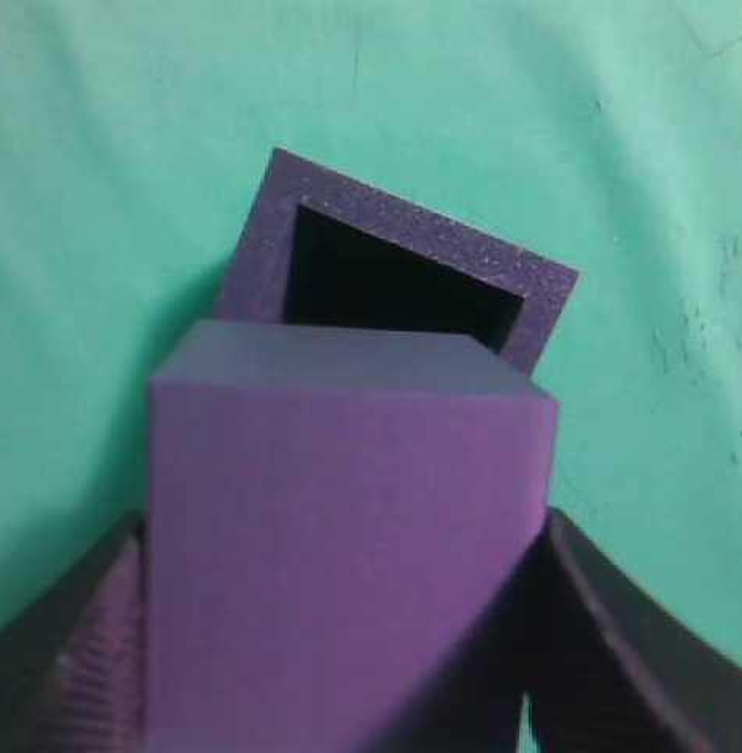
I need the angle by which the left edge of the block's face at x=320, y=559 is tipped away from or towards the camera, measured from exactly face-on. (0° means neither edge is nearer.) Towards by 3 deg
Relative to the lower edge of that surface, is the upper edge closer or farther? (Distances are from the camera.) Closer
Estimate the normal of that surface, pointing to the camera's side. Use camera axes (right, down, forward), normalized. (0.11, 0.16, -0.98)
